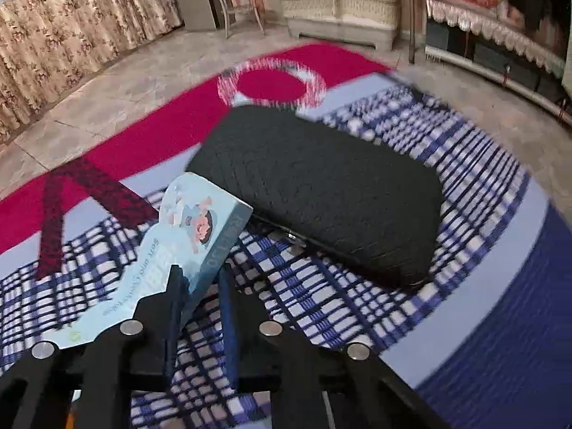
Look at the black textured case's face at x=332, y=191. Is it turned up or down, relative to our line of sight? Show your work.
Normal (right, down, forward): [0.03, -0.46, -0.89]
Result: up
